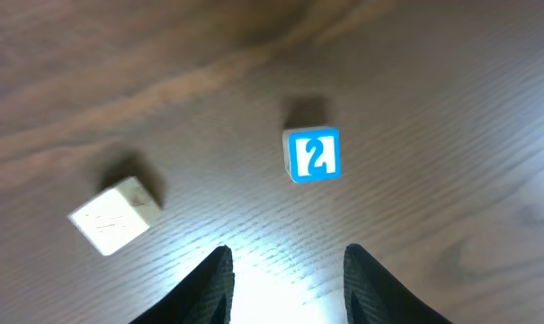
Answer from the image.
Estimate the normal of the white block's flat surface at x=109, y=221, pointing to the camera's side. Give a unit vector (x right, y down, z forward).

x=0.06, y=0.17, z=-0.98

